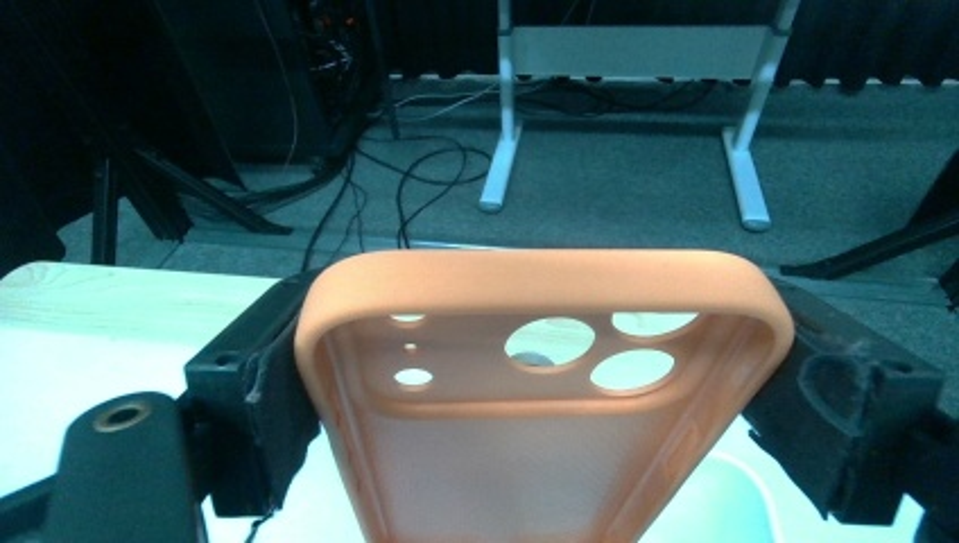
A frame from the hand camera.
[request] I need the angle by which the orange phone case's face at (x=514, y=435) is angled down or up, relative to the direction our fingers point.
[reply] Down by 22°.
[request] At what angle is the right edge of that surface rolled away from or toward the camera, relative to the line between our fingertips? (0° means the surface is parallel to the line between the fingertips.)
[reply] 0°.
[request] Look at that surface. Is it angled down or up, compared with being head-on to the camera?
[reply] Down.
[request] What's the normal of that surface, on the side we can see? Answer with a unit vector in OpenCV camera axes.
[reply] (0.01, 0.64, -0.77)
